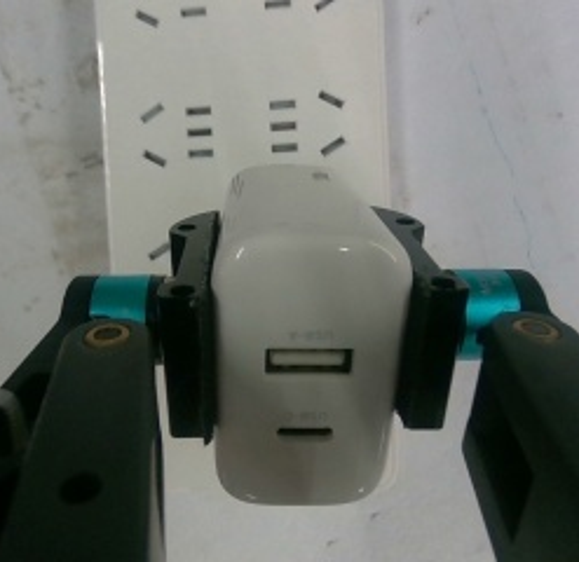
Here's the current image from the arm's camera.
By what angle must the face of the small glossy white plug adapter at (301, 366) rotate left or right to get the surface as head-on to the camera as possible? turn it 5 deg left
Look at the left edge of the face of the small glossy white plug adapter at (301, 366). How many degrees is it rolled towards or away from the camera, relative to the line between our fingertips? 1 deg away
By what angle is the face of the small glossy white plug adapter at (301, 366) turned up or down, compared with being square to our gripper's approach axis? 1 deg down
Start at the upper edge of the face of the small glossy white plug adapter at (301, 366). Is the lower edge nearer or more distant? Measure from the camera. more distant
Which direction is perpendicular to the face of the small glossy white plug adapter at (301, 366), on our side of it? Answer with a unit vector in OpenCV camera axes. [0.07, 0.33, -0.94]
